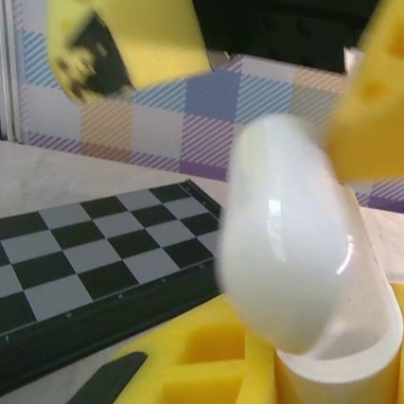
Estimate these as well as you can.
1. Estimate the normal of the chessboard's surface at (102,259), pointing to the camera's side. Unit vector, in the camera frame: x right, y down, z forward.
[0.07, -0.86, -0.51]
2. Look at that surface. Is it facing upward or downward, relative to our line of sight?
upward
